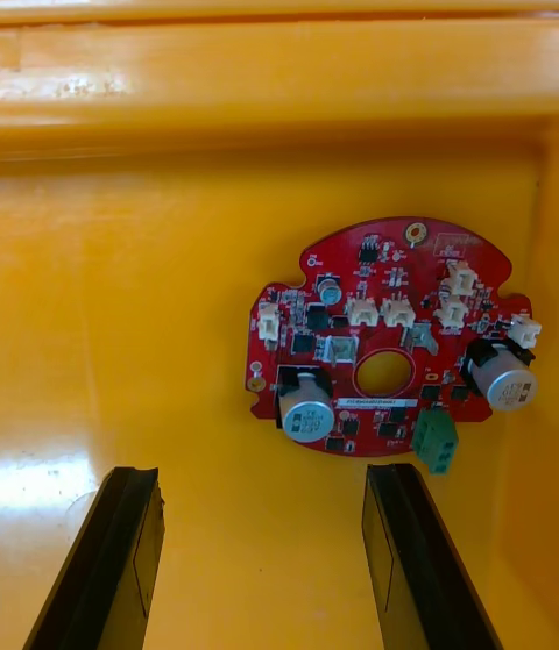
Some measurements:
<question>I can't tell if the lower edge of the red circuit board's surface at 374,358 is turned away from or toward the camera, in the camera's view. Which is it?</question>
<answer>Away.</answer>
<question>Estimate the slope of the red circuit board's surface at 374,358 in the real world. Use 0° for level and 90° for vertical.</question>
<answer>7°.</answer>
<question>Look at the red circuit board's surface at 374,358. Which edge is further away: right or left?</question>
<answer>Right.</answer>
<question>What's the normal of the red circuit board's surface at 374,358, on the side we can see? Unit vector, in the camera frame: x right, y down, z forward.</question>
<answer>x=0.11, y=0.50, z=-0.86</answer>
